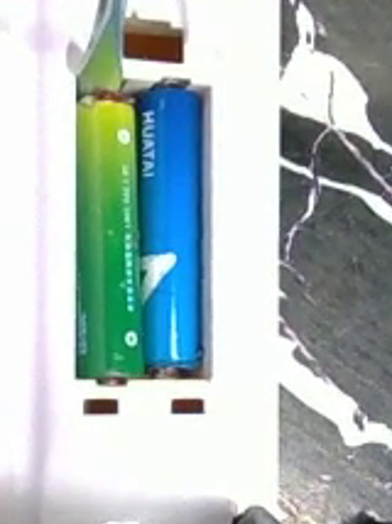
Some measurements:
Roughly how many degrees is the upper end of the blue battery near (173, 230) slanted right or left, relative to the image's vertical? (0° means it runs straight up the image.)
1 degree right.
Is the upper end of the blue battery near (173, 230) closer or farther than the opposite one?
Farther.
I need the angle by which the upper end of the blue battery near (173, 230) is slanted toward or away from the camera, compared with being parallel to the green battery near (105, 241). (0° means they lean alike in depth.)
2 degrees away.
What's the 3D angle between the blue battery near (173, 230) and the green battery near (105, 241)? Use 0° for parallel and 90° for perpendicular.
4 degrees.
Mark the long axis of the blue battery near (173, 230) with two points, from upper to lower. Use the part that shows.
(175, 84) and (170, 371)
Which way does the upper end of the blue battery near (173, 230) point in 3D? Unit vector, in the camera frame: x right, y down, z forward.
x=0.01, y=-0.99, z=0.14
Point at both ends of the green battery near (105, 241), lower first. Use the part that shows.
(112, 381) and (99, 96)
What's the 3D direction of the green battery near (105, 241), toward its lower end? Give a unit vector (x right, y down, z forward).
x=0.05, y=0.99, z=-0.11
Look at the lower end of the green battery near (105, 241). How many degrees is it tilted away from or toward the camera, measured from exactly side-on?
8 degrees toward.
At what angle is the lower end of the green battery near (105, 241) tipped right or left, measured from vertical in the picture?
3 degrees right.
